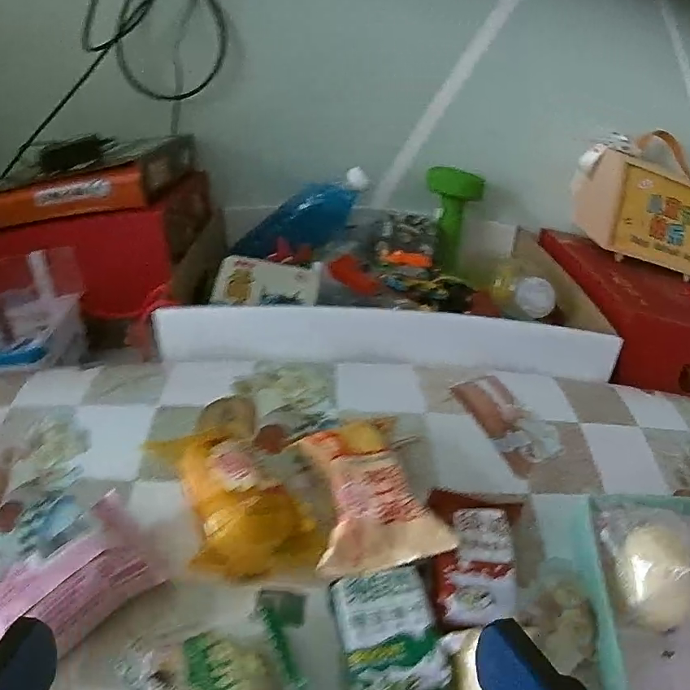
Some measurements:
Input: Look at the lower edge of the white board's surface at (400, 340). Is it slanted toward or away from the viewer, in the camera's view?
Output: away from the viewer
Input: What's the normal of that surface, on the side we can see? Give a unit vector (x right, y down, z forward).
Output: [0.04, 0.27, -0.96]
